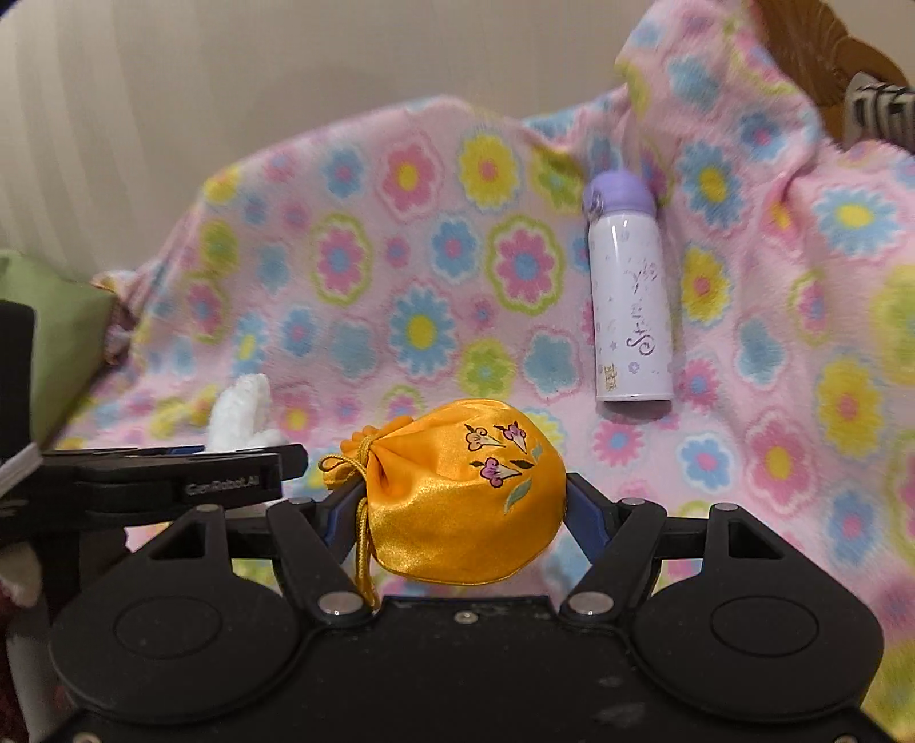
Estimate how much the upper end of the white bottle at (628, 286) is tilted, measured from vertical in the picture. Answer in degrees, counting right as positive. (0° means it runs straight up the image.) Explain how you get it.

Ends: upper (610, 169); lower (637, 405)
Result: -6

